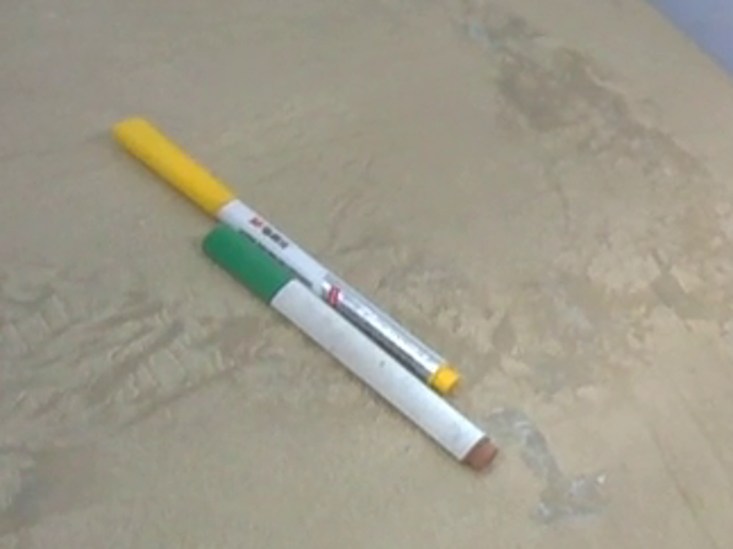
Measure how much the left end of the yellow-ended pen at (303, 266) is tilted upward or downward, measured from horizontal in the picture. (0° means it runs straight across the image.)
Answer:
38 deg upward
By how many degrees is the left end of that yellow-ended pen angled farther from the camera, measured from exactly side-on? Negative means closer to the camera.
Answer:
20
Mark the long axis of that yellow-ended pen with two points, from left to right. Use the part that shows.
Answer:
(119, 122) and (455, 386)
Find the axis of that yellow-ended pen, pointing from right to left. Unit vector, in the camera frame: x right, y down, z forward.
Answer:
(-0.70, -0.64, 0.30)
